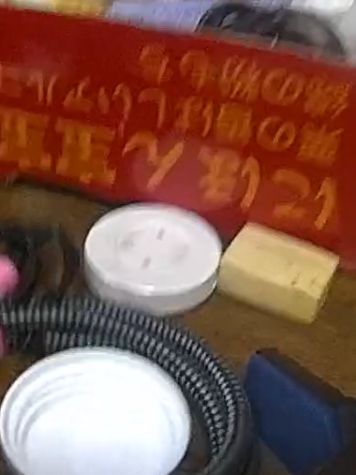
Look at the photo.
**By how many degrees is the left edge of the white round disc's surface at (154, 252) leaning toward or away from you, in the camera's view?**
3° toward me

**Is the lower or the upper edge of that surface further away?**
The upper edge

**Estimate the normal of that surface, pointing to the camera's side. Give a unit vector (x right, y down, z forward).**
x=0.05, y=-0.75, z=-0.66

